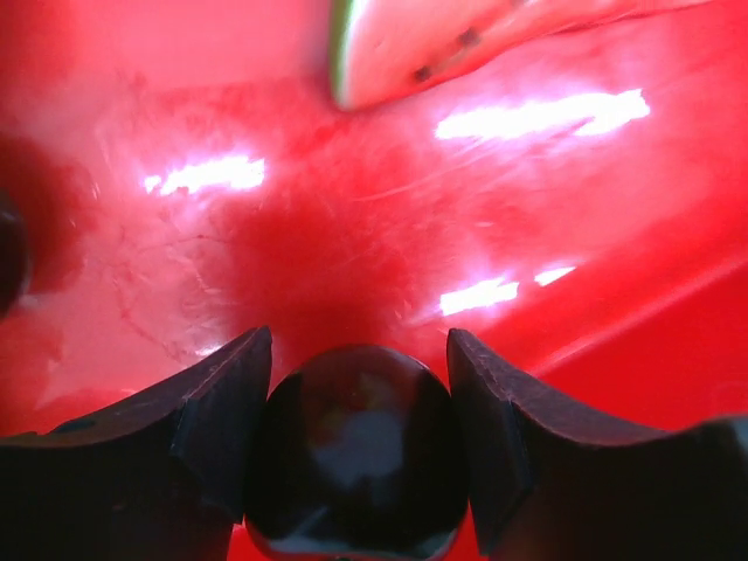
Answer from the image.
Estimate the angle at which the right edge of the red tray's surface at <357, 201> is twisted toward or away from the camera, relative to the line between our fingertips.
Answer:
Away from the camera by 9°
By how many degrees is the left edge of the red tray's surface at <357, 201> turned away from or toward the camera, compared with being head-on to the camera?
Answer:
Toward the camera by 7°
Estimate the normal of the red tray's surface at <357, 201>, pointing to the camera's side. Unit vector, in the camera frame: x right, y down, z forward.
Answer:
[0.15, 0.27, -0.95]
